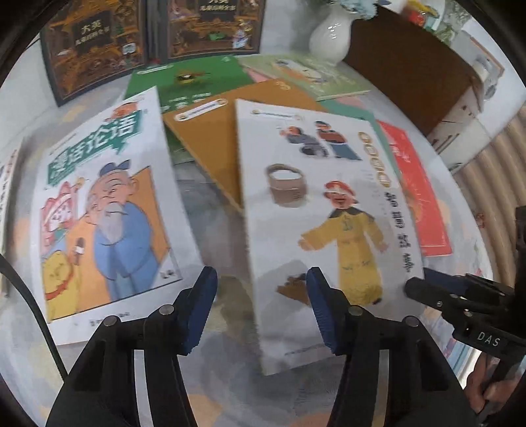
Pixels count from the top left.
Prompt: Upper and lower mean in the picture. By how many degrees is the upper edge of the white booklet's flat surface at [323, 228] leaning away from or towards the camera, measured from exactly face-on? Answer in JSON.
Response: {"direction": "away", "degrees": 22}

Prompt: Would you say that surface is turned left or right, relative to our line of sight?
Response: right

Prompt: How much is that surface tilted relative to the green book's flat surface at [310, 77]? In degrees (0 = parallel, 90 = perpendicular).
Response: 7 deg

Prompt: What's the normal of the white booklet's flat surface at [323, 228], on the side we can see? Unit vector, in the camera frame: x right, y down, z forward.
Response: (0.21, -0.39, -0.89)

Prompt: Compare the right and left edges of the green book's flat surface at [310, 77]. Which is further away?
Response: the right edge

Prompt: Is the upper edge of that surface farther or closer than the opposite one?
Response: farther

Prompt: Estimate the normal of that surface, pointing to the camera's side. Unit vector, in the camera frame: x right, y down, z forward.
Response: (0.19, -0.51, -0.84)

